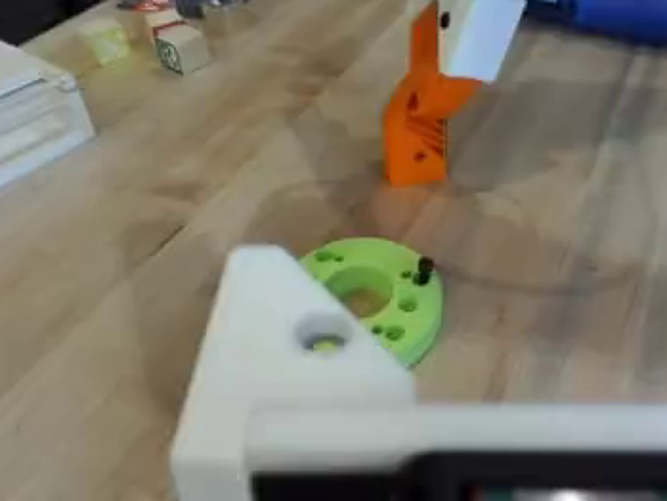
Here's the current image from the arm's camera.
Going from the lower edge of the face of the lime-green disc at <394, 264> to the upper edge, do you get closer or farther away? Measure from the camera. farther away
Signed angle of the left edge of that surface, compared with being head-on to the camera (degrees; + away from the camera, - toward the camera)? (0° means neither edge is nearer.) 3
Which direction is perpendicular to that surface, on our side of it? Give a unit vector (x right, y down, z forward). x=-0.09, y=-0.73, z=-0.68
